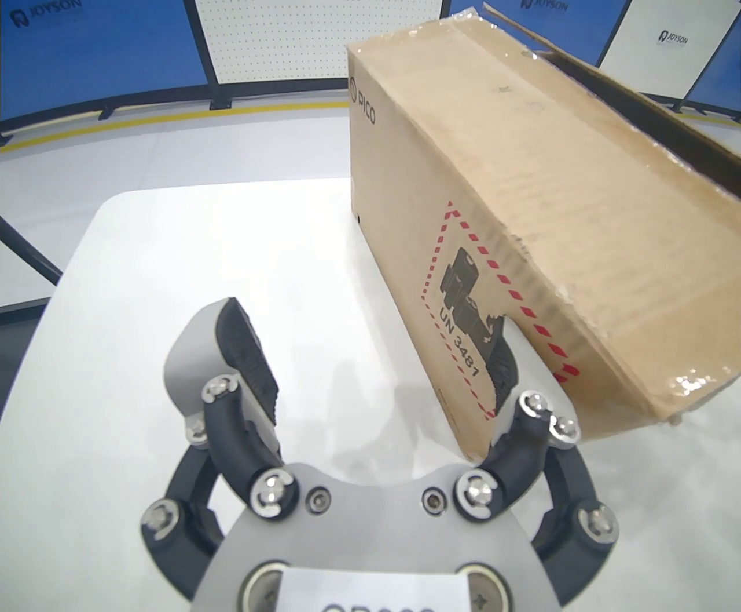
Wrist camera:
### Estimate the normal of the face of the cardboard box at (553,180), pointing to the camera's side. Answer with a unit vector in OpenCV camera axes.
x=-0.10, y=-0.46, z=-0.88

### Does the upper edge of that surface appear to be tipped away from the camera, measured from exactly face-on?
Yes.

